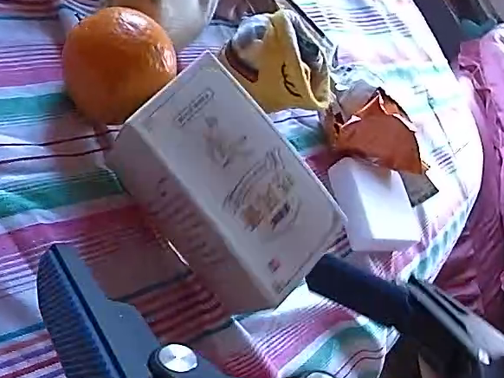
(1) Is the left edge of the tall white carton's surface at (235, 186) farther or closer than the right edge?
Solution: closer
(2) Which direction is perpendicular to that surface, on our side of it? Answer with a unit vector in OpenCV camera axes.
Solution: [0.31, -0.12, -0.94]
